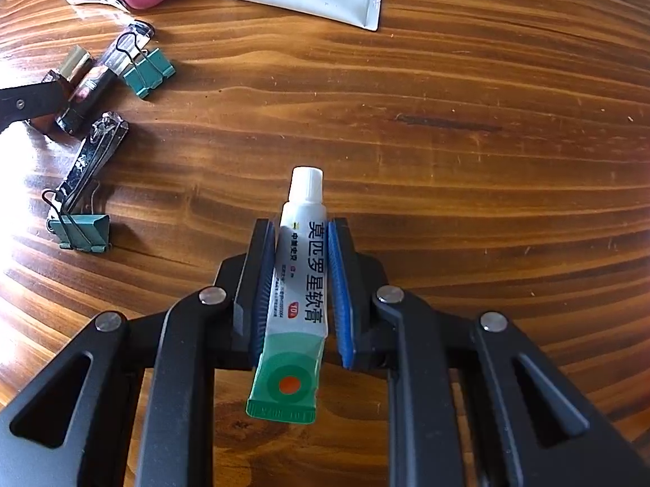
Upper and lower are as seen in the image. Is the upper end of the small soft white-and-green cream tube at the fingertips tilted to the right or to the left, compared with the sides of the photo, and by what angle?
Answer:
5° right.
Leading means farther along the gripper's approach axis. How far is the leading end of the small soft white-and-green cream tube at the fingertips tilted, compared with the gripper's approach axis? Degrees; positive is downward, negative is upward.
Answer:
-29
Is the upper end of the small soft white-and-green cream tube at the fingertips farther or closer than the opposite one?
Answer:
Farther.
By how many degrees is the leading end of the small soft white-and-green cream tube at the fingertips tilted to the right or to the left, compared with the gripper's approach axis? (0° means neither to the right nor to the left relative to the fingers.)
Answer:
5° right.
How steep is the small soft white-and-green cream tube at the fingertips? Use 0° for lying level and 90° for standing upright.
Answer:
23°.
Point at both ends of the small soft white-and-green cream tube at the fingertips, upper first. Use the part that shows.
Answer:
[308, 167] and [284, 423]
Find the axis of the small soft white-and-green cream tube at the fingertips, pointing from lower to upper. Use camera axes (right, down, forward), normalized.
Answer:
(0.04, -0.87, 0.49)
